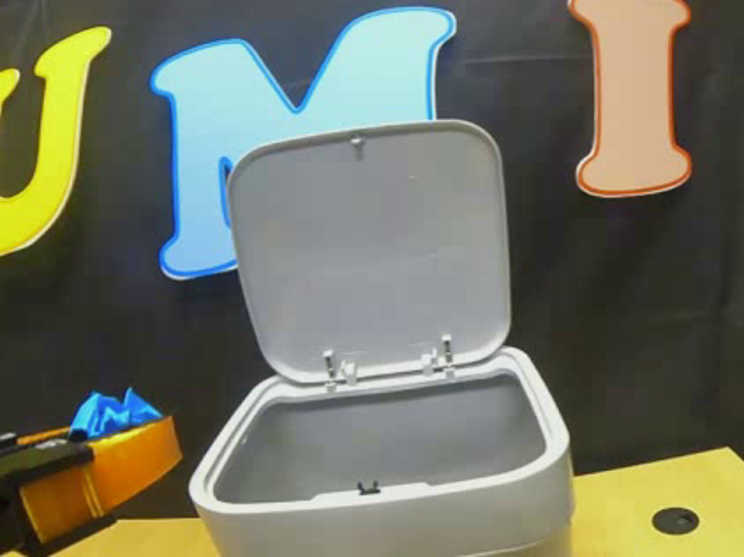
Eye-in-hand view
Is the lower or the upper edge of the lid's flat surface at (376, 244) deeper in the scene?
Lower.
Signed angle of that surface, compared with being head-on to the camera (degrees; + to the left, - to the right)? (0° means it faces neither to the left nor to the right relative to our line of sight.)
5
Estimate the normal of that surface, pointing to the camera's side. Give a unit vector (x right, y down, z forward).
[-0.08, 0.28, -0.96]
